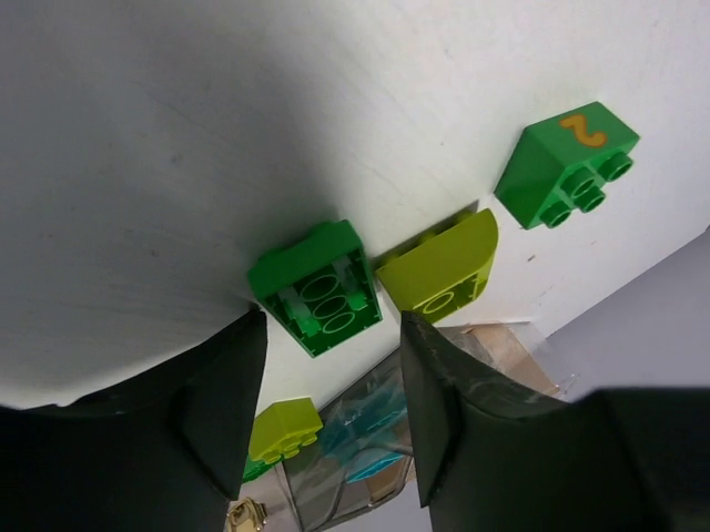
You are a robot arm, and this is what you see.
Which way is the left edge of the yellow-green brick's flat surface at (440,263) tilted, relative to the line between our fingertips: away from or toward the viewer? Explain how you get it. Normal (right, down, forward): (-0.20, -0.31, -0.93)
Line between the fingertips: (1.00, 0.00, 0.01)
Result: away
